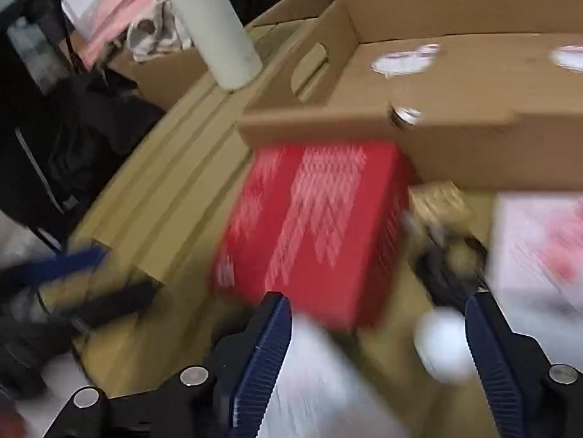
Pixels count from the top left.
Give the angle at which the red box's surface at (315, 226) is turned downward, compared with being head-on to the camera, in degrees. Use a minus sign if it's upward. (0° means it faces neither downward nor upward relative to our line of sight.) -29
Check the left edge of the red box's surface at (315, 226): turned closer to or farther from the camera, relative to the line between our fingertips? farther from the camera
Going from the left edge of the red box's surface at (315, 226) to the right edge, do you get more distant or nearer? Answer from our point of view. nearer
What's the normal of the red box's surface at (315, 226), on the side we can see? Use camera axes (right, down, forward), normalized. [-0.51, -0.45, -0.74]
